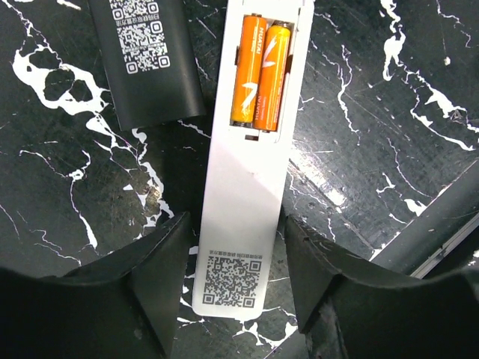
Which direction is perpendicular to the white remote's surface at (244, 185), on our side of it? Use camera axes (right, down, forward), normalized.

(0.06, 0.18, -0.98)

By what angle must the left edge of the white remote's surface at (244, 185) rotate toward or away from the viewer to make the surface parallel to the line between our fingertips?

turn it 3° away from the viewer

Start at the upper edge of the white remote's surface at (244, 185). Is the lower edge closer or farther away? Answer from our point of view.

farther away

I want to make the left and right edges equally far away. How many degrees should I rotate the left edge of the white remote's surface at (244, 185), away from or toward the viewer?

turn it 4° away from the viewer

